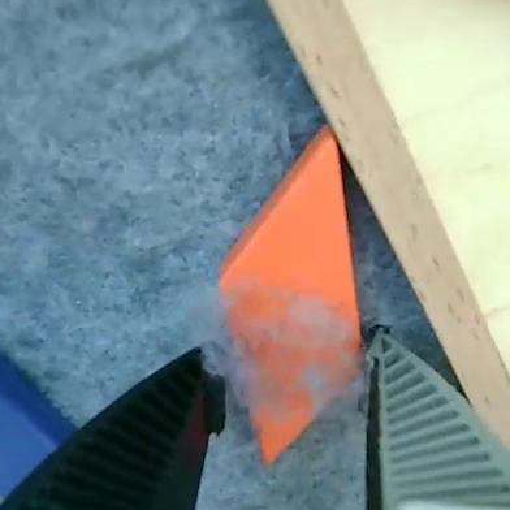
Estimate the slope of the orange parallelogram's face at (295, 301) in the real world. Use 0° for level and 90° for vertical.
2 deg

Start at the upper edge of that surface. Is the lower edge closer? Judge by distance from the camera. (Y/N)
N

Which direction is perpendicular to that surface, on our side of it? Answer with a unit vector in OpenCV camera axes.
[0.00, 0.43, -0.90]

